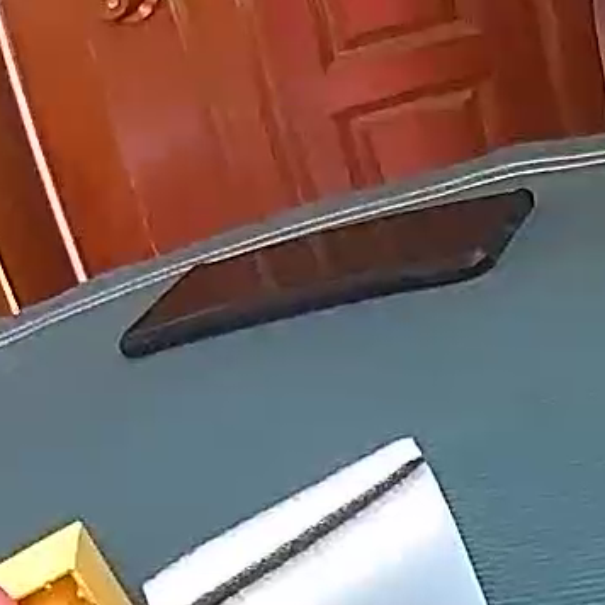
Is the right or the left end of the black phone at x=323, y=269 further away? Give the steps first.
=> Ends: right x=536, y=224; left x=115, y=331
Axis, left to right (right, down, forward): (0.87, -0.18, -0.47)
Result: left
